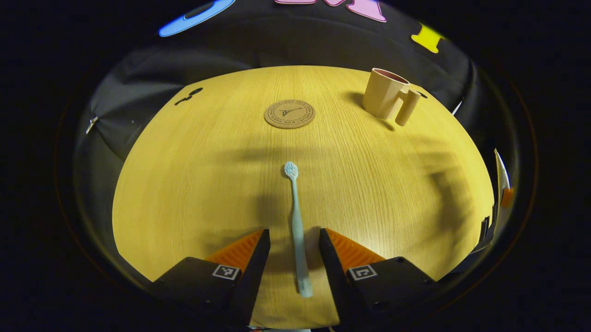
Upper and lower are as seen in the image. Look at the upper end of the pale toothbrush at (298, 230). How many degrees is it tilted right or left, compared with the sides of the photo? 5° left.
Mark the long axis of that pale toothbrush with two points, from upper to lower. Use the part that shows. (291, 160) and (304, 298)
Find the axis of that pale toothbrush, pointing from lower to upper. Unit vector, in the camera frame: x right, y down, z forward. [-0.08, -0.85, 0.52]
